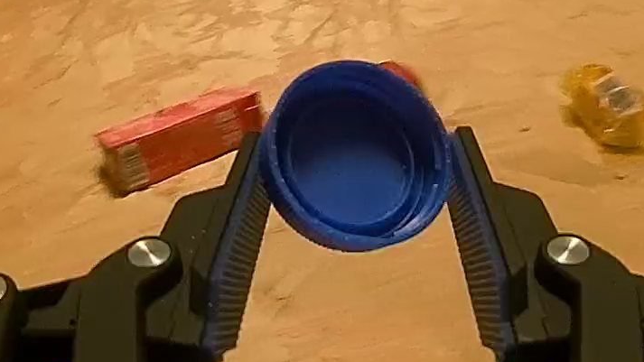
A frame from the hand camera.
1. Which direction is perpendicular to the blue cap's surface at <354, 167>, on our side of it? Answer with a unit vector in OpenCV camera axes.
[0.04, -0.37, -0.93]
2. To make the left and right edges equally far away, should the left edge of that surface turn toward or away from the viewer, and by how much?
turn it 5° away from the viewer
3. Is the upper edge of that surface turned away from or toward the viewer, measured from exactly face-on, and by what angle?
24° away
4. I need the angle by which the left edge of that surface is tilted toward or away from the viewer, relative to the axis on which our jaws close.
5° toward
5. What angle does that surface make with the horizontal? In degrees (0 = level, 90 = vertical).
28°
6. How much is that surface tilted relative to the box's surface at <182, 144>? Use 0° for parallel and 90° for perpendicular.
46°
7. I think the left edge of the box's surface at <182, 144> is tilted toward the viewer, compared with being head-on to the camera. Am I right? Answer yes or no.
yes
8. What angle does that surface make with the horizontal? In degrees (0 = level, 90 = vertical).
70°
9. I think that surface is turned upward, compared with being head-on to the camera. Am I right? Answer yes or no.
no
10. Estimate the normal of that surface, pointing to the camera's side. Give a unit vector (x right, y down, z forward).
[0.55, 0.21, -0.81]
